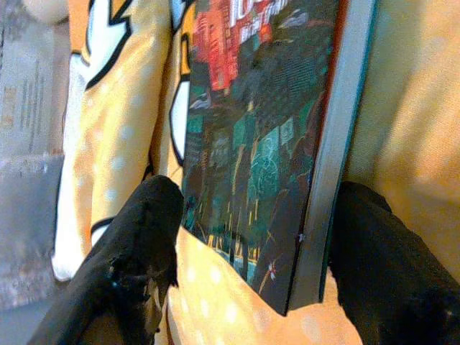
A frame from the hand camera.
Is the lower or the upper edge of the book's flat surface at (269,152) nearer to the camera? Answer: Lower.
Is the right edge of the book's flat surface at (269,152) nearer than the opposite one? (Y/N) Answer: Y
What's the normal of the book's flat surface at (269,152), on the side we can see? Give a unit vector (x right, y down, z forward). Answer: (-0.91, -0.08, -0.41)
